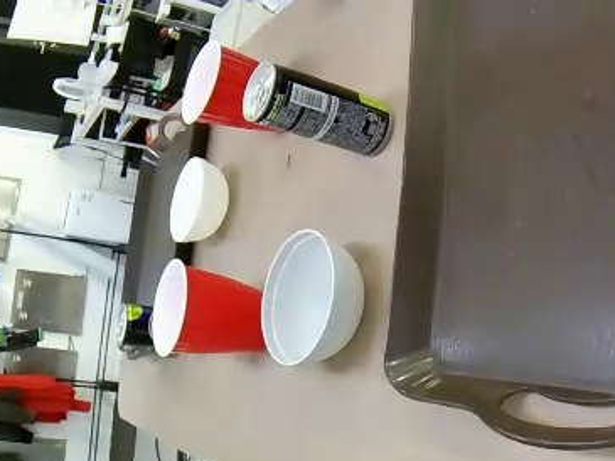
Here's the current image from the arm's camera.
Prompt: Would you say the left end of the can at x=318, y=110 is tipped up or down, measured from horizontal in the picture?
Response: Up.

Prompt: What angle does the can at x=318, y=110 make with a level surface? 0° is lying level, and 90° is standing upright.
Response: 89 deg.

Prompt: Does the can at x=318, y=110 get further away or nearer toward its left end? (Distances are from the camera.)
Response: Nearer.

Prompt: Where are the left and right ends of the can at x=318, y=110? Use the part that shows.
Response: x=247, y=87 and x=389, y=136

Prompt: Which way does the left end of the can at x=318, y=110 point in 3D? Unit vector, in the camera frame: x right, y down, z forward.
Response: x=-0.85, y=-0.21, z=-0.48

